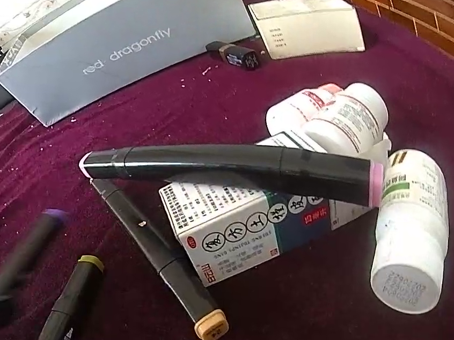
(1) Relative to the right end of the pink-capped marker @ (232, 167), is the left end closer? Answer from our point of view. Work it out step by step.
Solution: Ends: left (79, 166); right (380, 188)
Axis, right to left (right, down, forward): [-0.90, -0.03, 0.44]
Result: No
